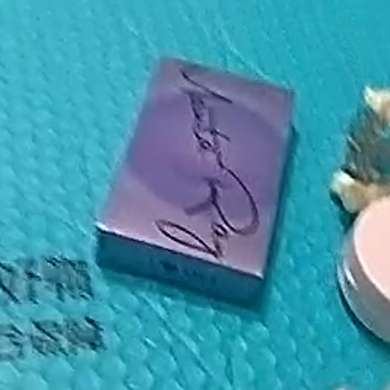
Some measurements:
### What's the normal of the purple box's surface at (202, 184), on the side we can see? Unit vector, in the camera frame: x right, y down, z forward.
x=0.20, y=-0.65, z=-0.73

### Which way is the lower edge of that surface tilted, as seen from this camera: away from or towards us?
Towards us.

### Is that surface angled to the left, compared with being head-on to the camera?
No.

